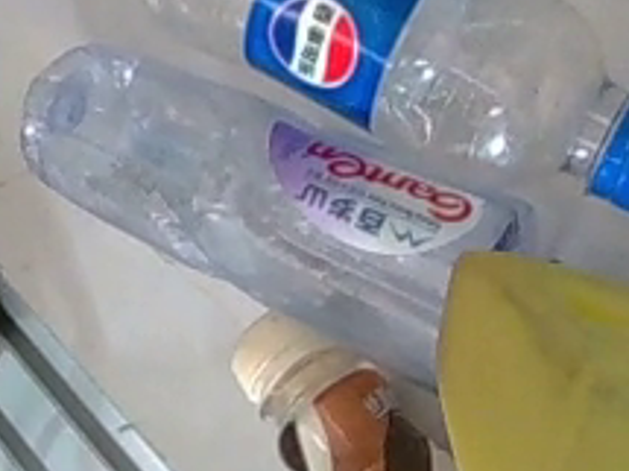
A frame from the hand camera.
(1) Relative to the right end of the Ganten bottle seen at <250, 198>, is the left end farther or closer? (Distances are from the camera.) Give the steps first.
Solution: Ends: left <27, 94>; right <497, 312>
Axis, right to left (right, down, forward): x=-0.84, y=-0.37, z=0.41
Result: farther
